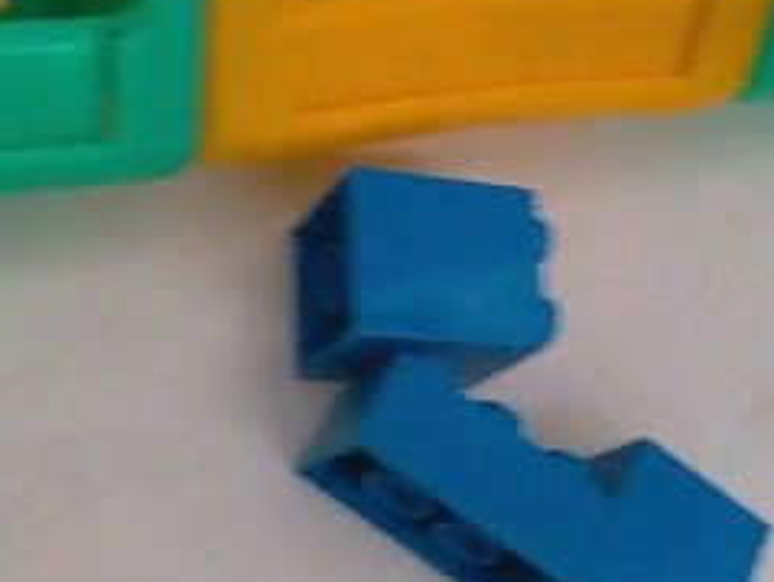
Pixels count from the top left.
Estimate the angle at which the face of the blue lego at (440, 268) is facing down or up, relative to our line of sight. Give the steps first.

Normal (right, down, forward): x=0.39, y=-0.31, z=-0.86
Result: Up by 21°

